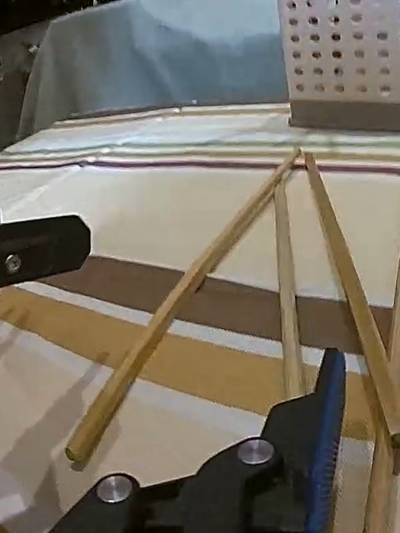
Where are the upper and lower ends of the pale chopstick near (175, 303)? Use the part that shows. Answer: (298, 153) and (68, 460)
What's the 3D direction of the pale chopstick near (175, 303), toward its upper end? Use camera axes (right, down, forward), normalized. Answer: [0.46, -0.57, 0.68]
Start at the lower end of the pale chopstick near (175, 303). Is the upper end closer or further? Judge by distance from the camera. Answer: further
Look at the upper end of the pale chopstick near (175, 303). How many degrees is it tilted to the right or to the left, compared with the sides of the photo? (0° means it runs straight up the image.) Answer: 37° right
